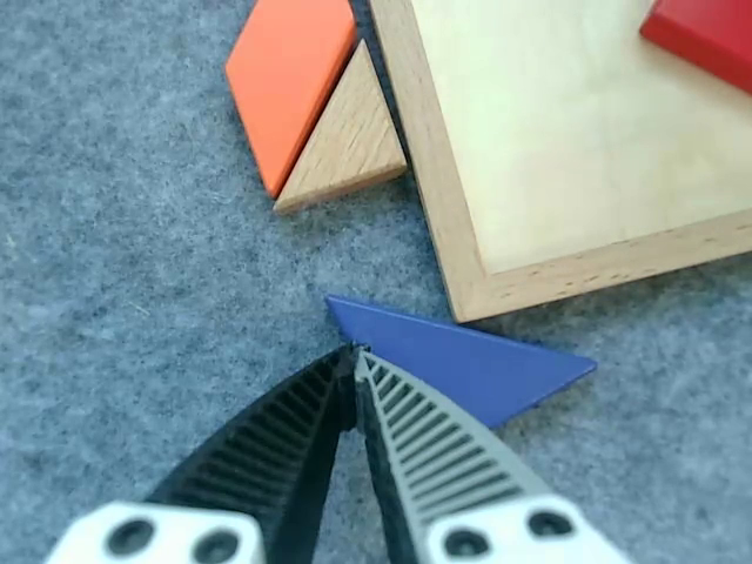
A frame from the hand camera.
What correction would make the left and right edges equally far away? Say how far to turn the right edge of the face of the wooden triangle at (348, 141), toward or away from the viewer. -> turn it 7 degrees away from the viewer
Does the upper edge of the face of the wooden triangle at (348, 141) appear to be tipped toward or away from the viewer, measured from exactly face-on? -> away from the viewer
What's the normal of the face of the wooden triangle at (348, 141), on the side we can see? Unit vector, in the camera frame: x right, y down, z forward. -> [-0.07, -0.13, -0.99]
